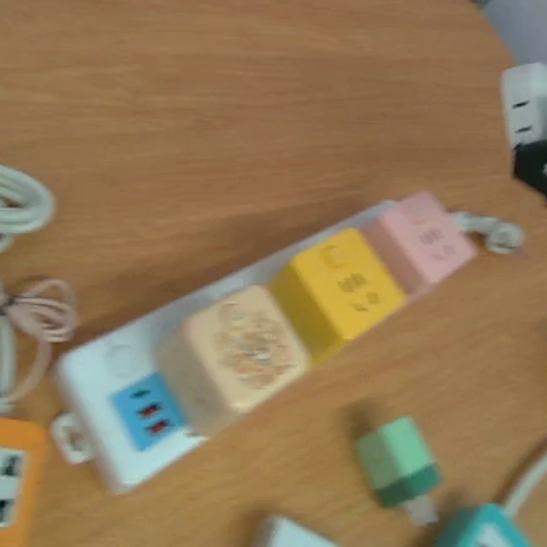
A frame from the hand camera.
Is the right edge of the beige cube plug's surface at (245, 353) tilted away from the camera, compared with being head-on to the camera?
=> Yes.
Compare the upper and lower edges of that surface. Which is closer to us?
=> Lower.
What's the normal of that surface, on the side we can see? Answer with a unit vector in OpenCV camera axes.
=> (0.41, -0.41, -0.81)
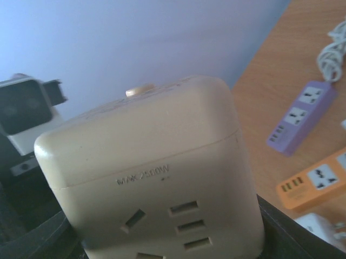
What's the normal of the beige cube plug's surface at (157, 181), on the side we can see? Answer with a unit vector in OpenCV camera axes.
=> (0.00, 0.30, -0.95)
